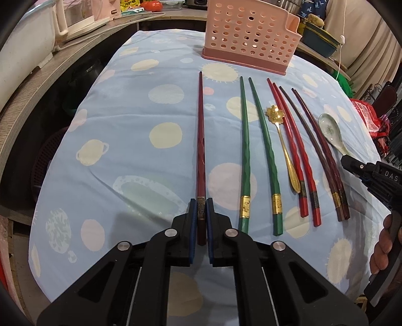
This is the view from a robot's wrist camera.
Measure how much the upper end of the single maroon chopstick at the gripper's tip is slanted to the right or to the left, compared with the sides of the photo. 0°
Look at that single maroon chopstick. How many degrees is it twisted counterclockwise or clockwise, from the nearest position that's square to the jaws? 1° counterclockwise
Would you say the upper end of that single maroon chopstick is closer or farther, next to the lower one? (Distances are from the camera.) Farther
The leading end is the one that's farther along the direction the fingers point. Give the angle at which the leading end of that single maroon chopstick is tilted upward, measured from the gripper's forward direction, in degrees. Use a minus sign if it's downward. 46
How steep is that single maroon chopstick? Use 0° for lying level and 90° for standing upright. 2°
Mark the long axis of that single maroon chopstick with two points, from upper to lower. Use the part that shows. (x=200, y=71) and (x=201, y=245)
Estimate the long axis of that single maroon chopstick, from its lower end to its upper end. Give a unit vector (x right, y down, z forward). (-0.01, -0.88, 0.48)
